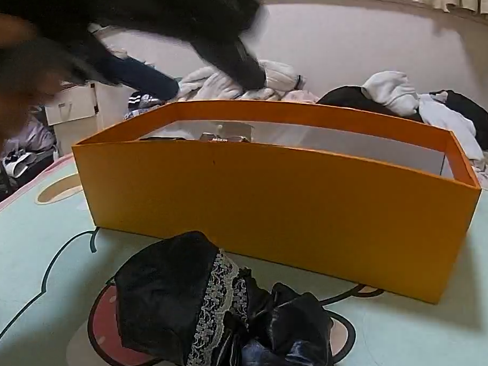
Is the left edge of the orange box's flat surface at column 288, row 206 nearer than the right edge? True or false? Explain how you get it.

Normal (right, down, forward): x=-0.43, y=0.40, z=-0.81
Result: false

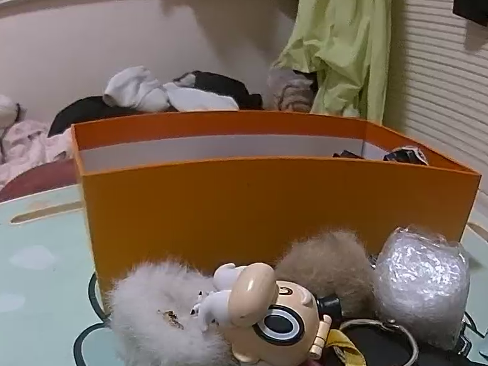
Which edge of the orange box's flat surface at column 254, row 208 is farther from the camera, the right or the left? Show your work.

Normal (right, down, forward): x=0.37, y=0.33, z=-0.87
Result: right

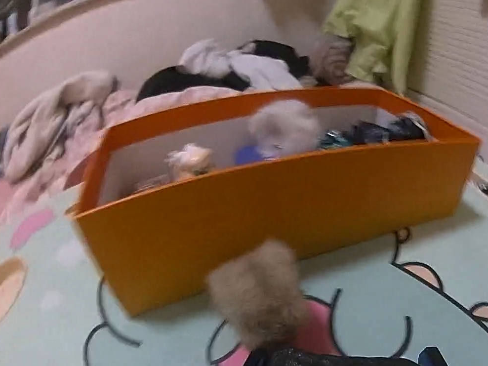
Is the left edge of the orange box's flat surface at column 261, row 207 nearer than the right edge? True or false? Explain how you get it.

Normal (right, down, forward): x=0.25, y=0.49, z=-0.84
Result: true

